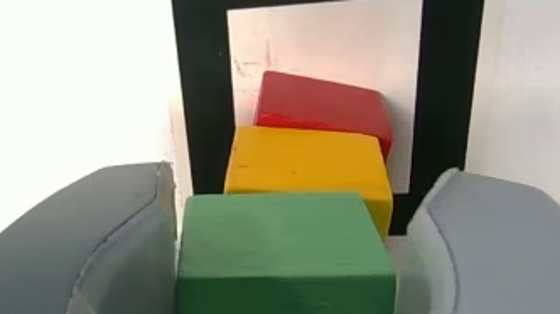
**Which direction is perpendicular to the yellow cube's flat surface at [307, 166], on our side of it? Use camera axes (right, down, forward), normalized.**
x=0.07, y=-0.87, z=-0.48

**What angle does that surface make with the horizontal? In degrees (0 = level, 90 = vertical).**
86°

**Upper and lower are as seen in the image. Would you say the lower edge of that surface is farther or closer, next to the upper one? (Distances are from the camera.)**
closer

